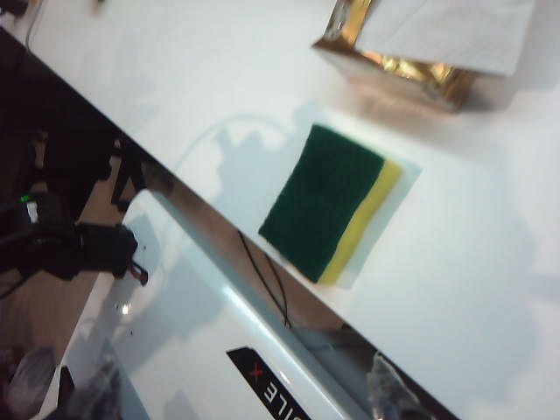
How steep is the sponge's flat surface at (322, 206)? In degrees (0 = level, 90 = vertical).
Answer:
1°.
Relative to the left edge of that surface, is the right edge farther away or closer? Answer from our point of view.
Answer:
Closer.
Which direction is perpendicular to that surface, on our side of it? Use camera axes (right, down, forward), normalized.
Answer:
[-0.66, -0.15, -0.74]
